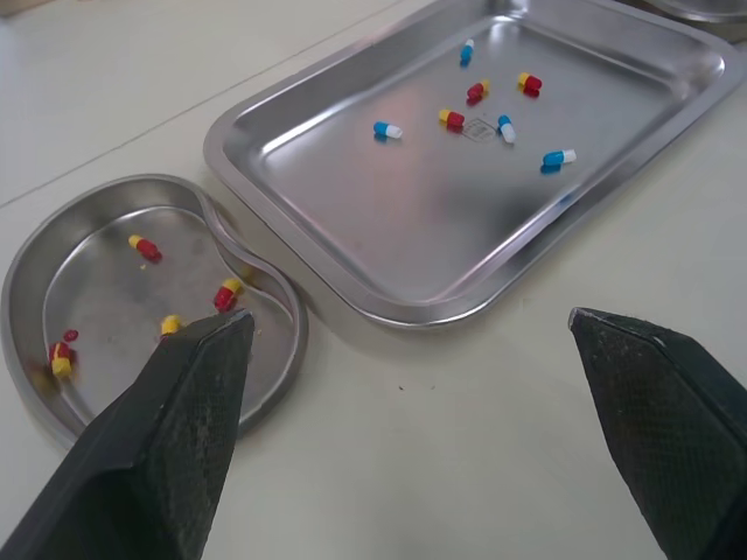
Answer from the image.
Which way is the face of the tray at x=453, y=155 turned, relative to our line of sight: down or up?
Up
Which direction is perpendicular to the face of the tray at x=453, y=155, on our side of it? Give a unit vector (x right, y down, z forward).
[-0.08, -0.57, -0.81]
